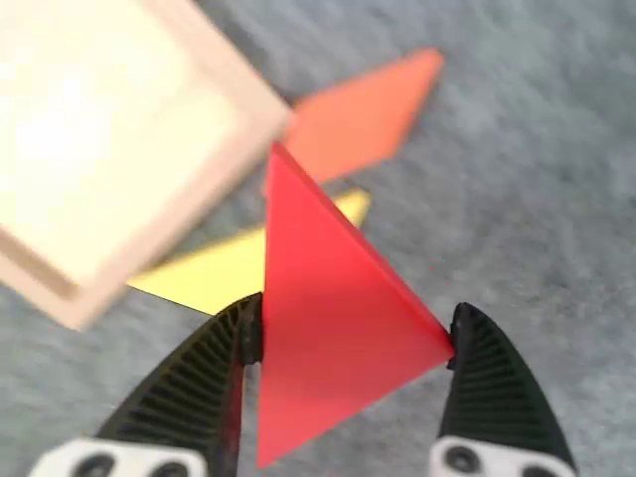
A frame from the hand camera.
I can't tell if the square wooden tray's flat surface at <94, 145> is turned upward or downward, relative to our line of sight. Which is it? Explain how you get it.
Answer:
Normal (right, down, forward): [0.03, 0.34, -0.94]
Result: Downward
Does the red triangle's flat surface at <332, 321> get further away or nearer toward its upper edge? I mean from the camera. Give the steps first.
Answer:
Normal (right, down, forward): [-0.07, 0.49, -0.87]
Result: Nearer
